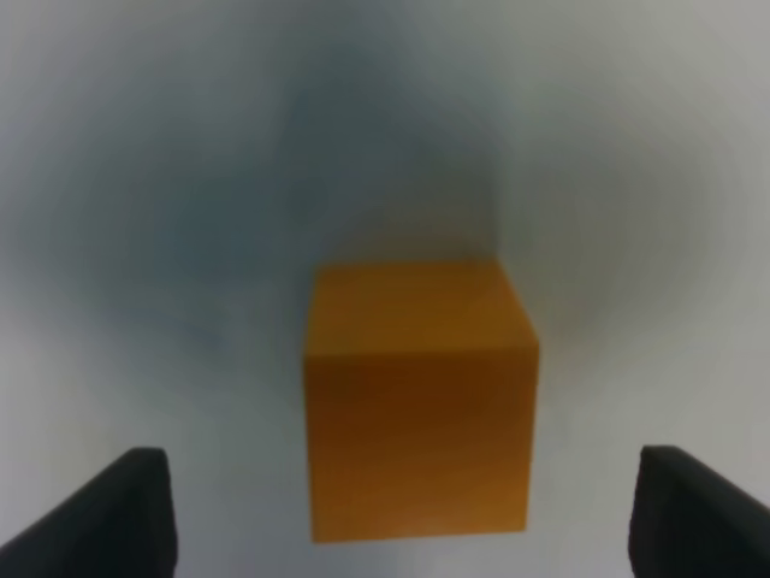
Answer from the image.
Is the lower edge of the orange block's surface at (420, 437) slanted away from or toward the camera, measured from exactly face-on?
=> Away from the camera
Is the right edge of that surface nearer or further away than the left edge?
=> Further away
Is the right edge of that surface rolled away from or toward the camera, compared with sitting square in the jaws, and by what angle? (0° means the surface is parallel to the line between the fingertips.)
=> Away from the camera by 4°
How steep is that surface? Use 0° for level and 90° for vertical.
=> 2°
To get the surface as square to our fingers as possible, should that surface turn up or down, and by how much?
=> Turn it up by 1°
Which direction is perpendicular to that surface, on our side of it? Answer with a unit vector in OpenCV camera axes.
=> x=0.07, y=0.40, z=-0.91
